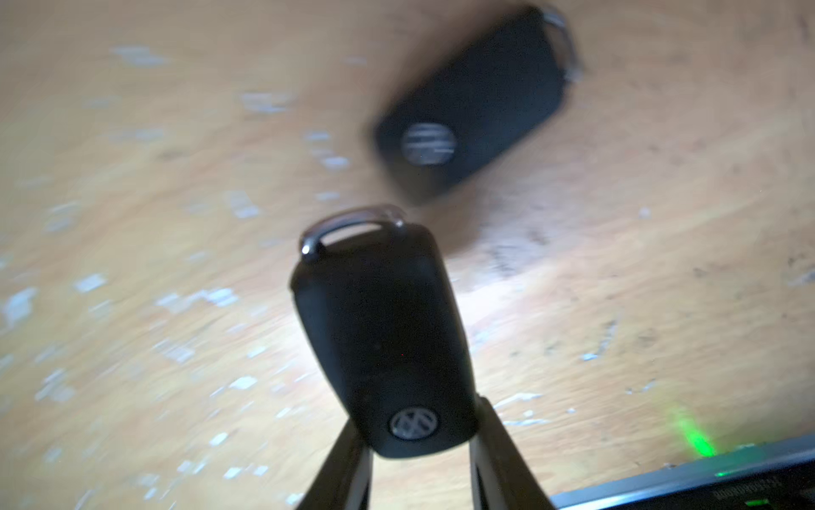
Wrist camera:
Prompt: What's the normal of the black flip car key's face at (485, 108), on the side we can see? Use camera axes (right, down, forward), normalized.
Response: [-0.07, 0.38, -0.92]

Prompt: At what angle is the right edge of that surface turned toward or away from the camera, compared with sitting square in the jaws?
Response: toward by 2°

